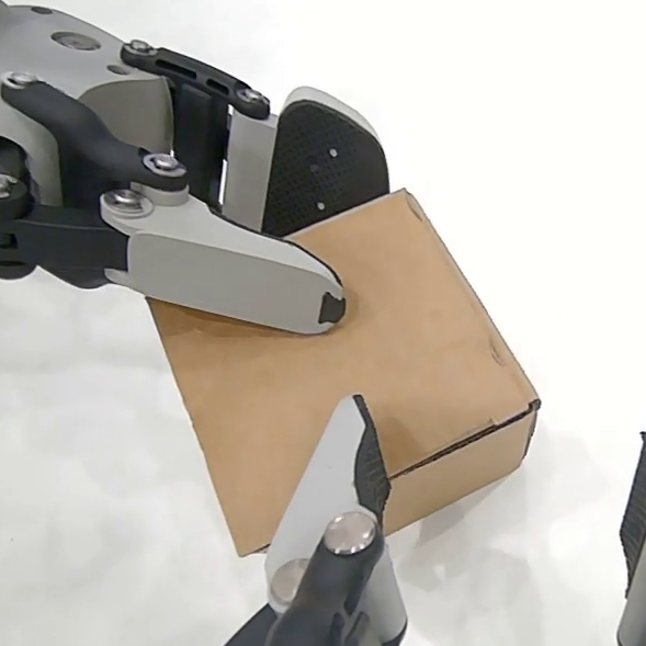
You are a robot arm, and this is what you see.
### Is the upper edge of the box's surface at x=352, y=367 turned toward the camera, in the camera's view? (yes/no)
no

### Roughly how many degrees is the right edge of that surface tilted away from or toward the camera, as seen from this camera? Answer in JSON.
{"direction": "toward", "degrees": 15}

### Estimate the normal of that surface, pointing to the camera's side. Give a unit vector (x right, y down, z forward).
(-0.29, -0.41, -0.86)

